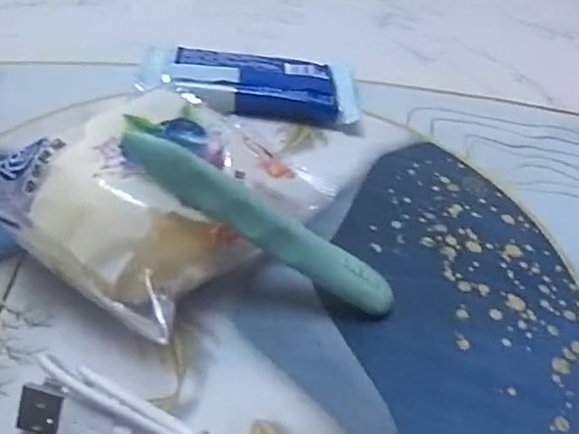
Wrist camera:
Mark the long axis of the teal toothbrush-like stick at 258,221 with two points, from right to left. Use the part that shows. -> 391,308 and 122,136
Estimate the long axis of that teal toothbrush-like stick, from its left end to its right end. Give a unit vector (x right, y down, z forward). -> (0.77, 0.51, 0.39)
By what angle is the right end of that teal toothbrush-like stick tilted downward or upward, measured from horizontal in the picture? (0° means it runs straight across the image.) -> 33 degrees down
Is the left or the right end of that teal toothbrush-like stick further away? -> right
